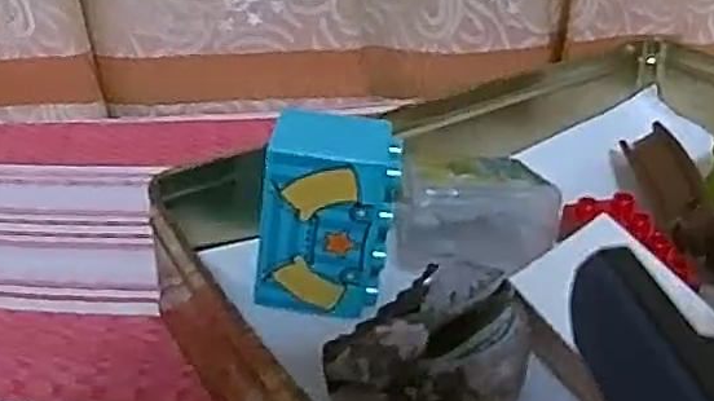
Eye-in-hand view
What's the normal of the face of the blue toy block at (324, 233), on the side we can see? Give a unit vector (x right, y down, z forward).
x=-0.05, y=0.52, z=-0.86
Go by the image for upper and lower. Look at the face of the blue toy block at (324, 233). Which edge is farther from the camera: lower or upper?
The lower edge
